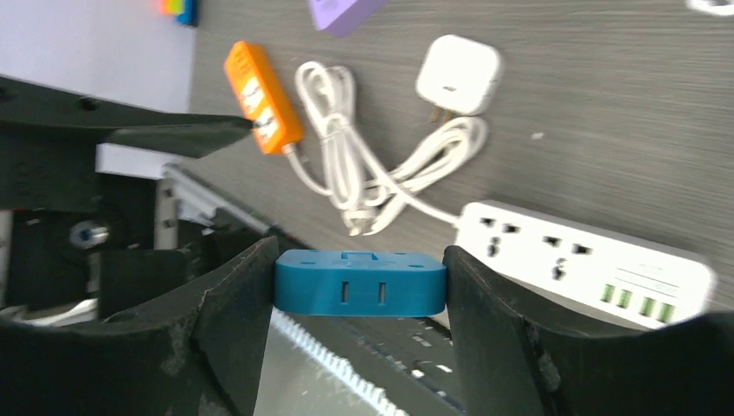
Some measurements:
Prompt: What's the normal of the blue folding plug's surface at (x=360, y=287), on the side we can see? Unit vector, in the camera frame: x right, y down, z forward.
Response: [-0.01, 0.07, -1.00]

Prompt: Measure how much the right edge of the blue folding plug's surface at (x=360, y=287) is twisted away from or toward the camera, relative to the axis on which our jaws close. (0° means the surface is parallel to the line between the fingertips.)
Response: 1° toward the camera

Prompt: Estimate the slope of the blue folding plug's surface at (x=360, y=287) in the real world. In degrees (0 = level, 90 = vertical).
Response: 39°

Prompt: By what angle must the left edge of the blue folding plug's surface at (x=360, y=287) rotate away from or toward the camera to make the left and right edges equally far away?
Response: Turn it 2° toward the camera

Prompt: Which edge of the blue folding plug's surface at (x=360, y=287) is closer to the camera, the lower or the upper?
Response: The upper edge

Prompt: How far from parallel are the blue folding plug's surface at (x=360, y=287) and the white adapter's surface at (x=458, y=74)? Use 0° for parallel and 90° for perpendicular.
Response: 39°

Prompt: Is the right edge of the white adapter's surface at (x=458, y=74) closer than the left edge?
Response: Yes

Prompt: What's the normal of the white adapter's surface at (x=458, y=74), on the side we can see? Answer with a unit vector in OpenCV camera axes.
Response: [-0.64, 0.10, -0.76]

